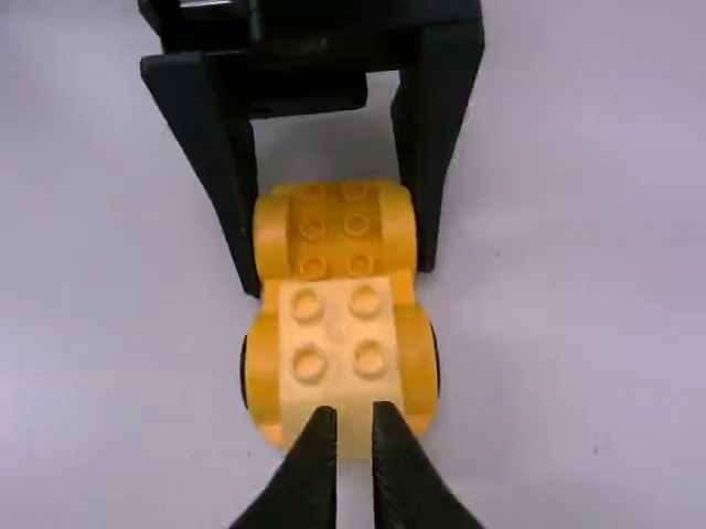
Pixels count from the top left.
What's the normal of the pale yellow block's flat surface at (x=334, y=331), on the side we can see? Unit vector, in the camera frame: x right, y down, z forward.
[-0.03, -0.44, -0.90]
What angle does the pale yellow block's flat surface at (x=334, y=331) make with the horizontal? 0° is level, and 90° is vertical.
3 deg
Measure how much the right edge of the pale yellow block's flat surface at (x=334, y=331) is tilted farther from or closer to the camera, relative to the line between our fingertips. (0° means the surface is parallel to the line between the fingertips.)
1 deg closer to the camera
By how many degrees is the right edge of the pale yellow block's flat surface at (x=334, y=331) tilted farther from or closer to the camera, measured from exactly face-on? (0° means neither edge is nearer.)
4 deg closer to the camera
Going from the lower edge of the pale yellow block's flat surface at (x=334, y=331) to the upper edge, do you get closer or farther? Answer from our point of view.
Farther
